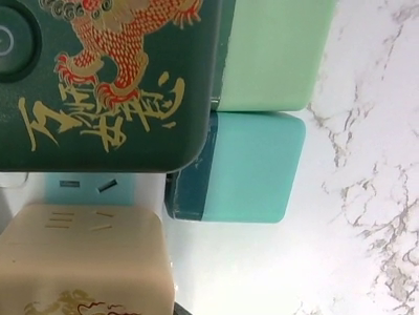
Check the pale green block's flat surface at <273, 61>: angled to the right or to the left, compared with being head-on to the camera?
To the right.
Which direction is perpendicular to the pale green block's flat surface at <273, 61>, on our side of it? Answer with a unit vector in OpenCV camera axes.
[0.28, 0.28, -0.92]
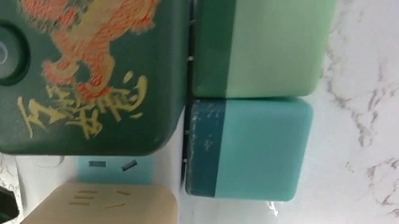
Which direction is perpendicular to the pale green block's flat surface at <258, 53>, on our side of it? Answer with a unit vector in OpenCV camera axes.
[0.05, 0.22, -0.97]
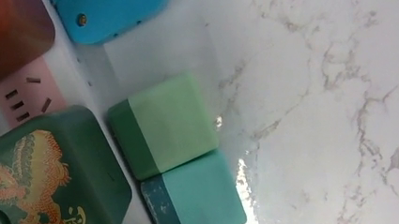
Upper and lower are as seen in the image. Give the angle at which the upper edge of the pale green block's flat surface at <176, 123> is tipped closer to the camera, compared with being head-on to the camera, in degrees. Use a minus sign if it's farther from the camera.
3
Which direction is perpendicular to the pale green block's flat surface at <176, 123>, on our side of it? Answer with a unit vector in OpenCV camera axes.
[0.15, 0.02, -0.99]
